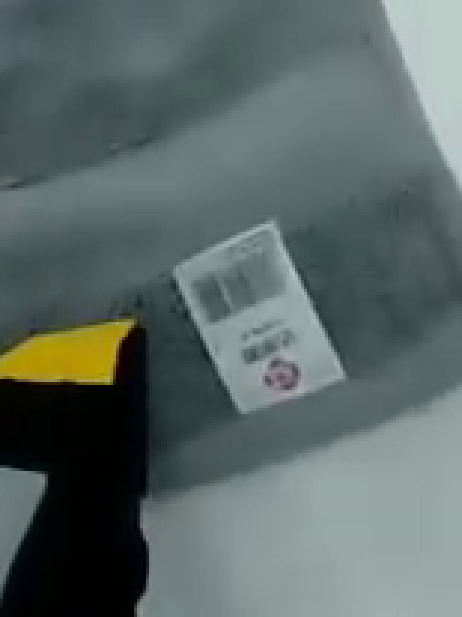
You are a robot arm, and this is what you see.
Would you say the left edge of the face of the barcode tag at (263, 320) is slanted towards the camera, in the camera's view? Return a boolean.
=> False
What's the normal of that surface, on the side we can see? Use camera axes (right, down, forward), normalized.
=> [-0.19, 0.00, -0.98]
